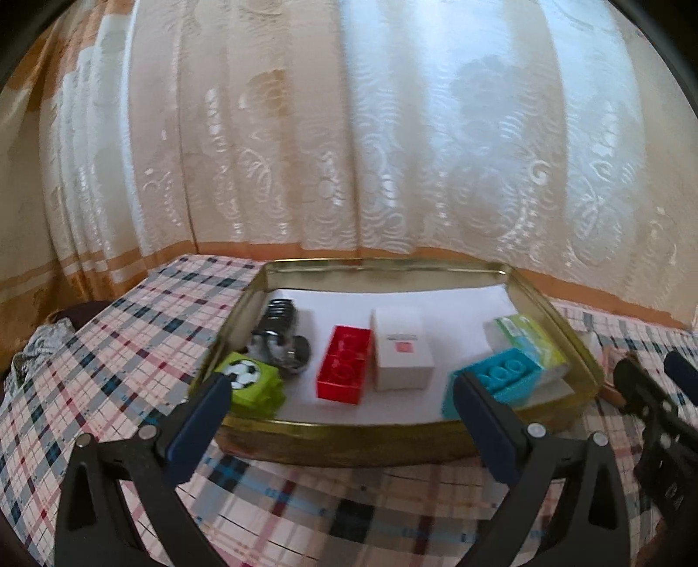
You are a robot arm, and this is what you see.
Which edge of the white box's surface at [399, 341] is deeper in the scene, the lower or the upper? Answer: The upper edge
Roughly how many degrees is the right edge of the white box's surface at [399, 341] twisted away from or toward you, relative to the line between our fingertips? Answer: Toward me by 1 degree
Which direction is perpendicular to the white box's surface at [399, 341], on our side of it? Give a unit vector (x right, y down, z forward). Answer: x=0.01, y=-0.87, z=-0.49
